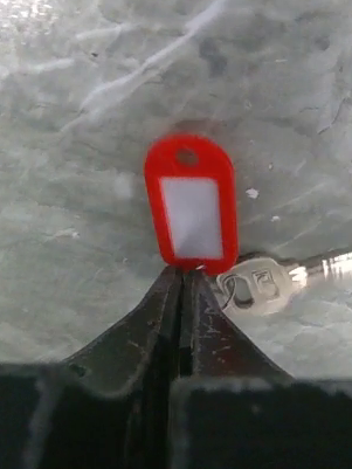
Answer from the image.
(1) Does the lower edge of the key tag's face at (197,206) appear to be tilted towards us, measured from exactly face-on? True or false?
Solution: False
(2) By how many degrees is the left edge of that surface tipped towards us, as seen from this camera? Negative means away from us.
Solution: -3
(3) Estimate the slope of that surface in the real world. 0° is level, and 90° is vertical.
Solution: 6°
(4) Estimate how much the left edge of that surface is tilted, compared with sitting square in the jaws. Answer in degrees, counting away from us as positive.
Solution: 1
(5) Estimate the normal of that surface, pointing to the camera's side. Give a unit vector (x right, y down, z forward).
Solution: x=-0.08, y=0.60, z=-0.79
